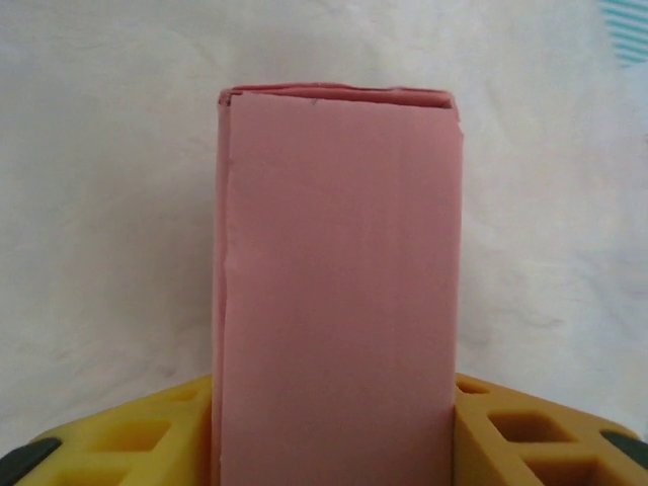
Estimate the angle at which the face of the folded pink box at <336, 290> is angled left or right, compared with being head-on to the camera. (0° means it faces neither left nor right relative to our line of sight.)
10° right.

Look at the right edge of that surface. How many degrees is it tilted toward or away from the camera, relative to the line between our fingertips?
8° away from the camera.

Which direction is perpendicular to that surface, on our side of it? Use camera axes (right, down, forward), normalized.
x=0.13, y=0.02, z=-0.99

